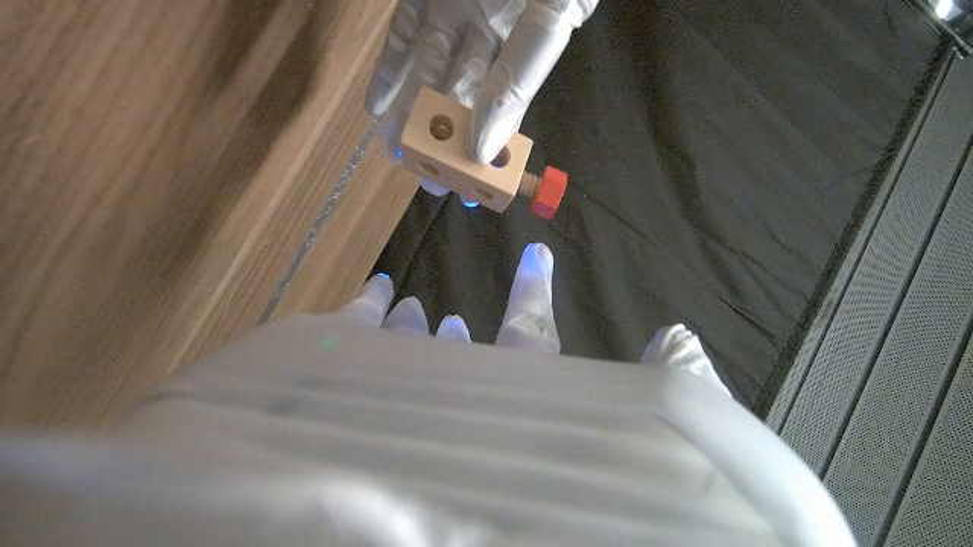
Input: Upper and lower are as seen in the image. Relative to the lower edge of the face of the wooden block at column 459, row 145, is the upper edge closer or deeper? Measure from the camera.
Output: deeper
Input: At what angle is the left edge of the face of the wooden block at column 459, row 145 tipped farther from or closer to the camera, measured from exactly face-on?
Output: 2 deg closer to the camera
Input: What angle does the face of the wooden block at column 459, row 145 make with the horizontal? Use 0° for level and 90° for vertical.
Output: 90 deg
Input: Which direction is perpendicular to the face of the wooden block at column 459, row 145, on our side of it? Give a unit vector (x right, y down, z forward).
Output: (0.09, -0.14, -0.98)
